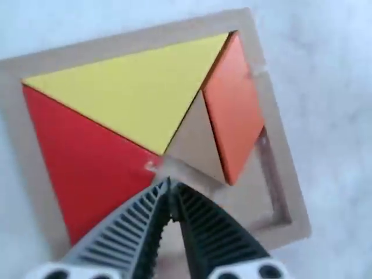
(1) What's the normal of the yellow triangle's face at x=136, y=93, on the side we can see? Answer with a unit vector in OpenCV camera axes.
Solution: (0.13, -0.02, -0.99)
